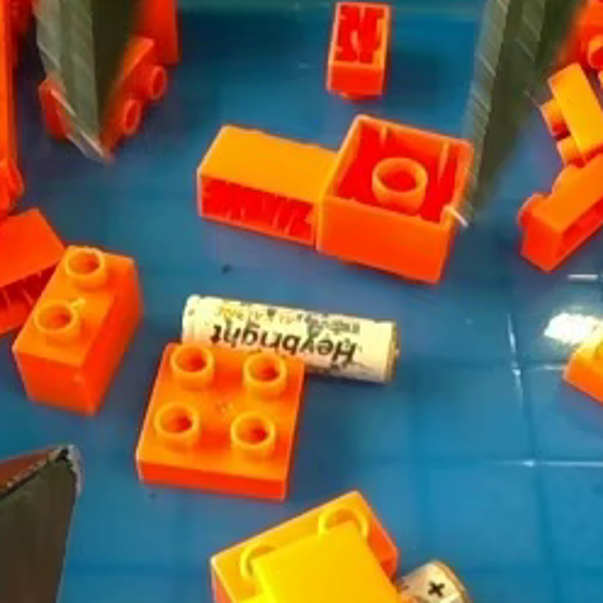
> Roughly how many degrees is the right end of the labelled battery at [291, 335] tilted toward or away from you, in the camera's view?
3° toward me
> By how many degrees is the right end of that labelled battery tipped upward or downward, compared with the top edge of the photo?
12° downward
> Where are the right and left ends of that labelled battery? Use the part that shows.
[396, 358] and [184, 312]
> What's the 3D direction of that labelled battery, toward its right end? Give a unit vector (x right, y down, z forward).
[0.98, 0.21, -0.05]
